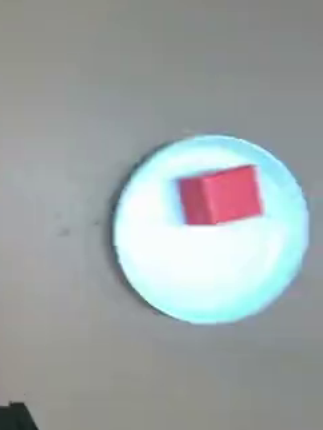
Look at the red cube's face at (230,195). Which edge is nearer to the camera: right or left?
the left edge

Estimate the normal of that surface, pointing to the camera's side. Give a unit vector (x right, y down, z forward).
[0.44, -0.02, -0.90]

